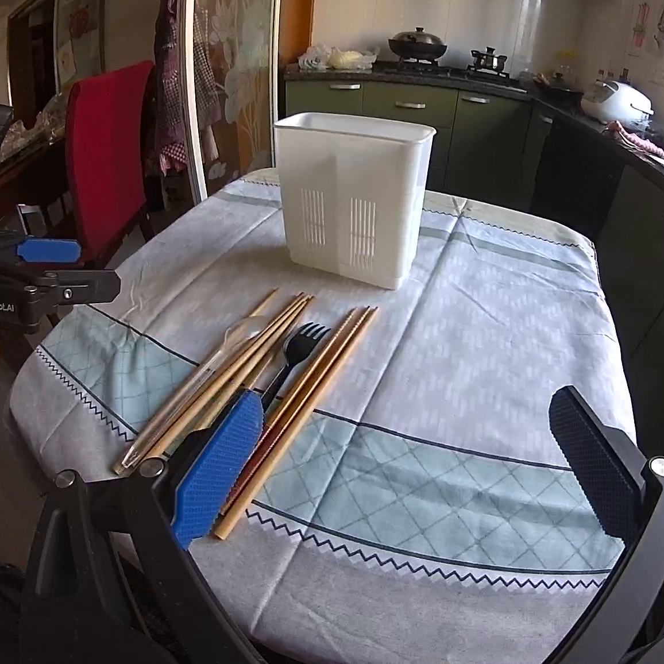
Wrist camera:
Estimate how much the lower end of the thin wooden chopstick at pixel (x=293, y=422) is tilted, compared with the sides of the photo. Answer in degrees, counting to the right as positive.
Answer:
-34
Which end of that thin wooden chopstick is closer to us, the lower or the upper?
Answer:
the lower end
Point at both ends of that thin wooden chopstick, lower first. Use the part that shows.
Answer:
(x=217, y=536) and (x=374, y=307)
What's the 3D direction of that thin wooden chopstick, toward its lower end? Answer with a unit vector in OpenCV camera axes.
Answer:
x=-0.50, y=0.64, z=-0.58
